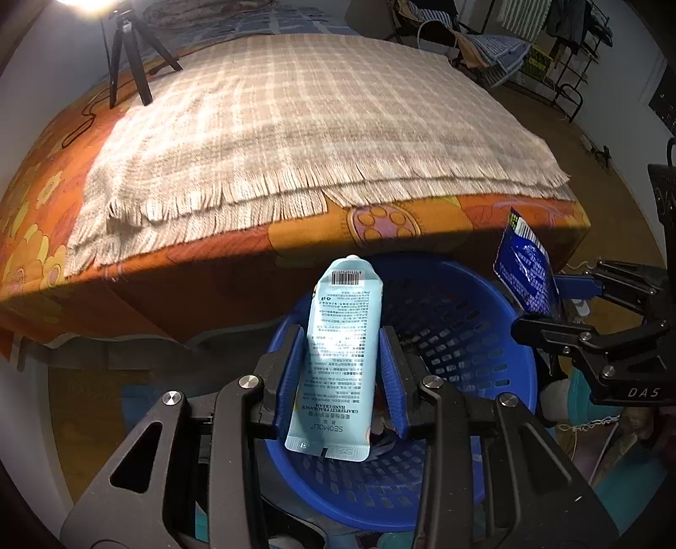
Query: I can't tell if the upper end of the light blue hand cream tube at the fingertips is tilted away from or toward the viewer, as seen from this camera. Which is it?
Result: away from the viewer
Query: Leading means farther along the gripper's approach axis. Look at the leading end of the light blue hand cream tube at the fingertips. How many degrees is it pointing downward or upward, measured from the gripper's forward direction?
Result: 46° upward
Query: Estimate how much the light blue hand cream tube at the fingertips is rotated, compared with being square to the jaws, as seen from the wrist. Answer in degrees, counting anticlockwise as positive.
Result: -10
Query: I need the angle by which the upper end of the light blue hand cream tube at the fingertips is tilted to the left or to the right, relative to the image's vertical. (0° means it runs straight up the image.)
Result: 7° to the right
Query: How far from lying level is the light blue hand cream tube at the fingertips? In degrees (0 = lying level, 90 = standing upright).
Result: 1°
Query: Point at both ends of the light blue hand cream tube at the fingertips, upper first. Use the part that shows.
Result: x=351, y=255 and x=325, y=458
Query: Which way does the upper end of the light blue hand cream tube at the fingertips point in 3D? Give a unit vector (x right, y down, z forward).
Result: [0.13, -0.88, 0.46]
